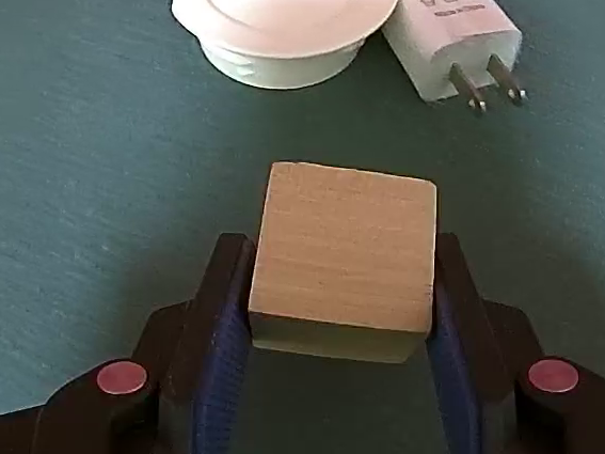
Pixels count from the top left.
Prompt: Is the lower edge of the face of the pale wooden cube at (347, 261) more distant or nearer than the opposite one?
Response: Nearer

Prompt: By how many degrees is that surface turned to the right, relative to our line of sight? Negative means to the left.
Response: 5

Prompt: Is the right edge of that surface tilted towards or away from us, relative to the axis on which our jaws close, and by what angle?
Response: 4 deg away from us

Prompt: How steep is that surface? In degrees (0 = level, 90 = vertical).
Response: 4 deg

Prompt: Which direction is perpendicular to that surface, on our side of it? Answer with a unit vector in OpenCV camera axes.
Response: [0.03, -0.42, -0.91]

